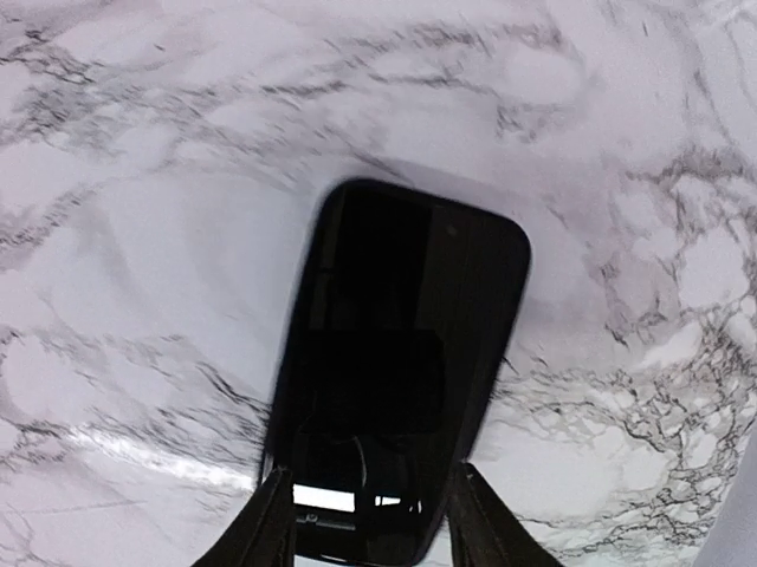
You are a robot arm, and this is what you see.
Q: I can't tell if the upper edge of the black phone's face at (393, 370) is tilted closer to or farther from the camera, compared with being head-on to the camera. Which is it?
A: closer
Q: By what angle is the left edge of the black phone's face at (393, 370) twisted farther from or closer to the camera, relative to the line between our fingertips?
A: farther by 3 degrees
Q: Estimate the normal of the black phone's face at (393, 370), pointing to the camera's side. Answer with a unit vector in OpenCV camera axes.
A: (-0.02, 0.08, -1.00)
